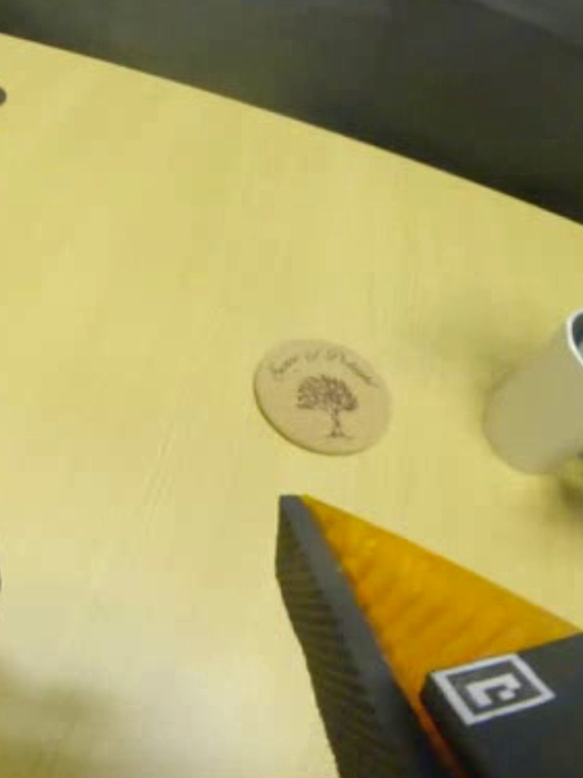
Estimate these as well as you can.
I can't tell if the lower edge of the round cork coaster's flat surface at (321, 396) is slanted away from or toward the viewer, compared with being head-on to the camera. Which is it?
Toward.
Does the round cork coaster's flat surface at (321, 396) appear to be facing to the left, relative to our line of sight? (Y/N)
N
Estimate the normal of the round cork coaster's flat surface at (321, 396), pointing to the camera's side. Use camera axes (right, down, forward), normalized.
x=0.37, y=-0.51, z=-0.78
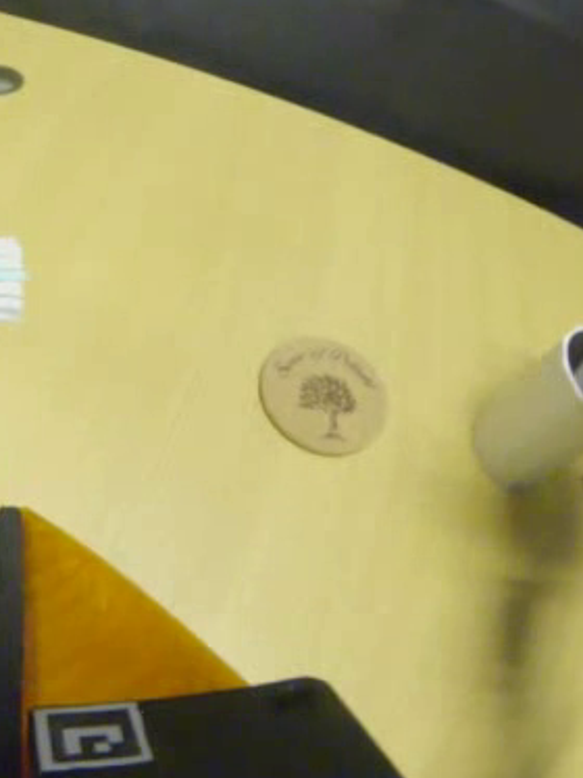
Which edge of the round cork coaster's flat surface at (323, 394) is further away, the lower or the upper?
Upper.
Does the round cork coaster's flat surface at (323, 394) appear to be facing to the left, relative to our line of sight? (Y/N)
N
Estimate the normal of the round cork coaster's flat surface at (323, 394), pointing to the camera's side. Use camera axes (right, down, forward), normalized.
x=0.44, y=-0.46, z=-0.77
